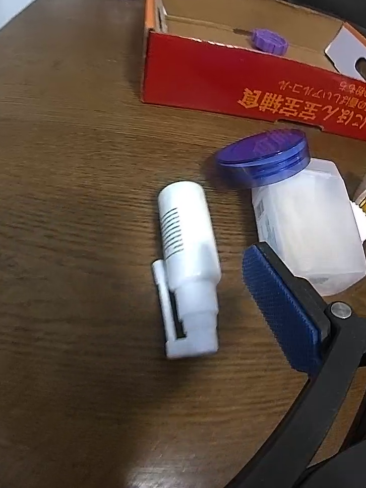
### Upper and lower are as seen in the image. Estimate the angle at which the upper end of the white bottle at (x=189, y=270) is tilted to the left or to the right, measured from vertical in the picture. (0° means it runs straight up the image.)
to the left by 1 deg

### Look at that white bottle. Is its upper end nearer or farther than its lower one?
farther

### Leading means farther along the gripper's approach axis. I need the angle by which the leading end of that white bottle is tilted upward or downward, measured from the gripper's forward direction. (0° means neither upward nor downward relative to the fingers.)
upward by 40 deg

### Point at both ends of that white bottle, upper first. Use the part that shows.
(x=185, y=180) and (x=187, y=358)

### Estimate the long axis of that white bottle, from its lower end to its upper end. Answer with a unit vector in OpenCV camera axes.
[-0.03, -0.95, 0.31]

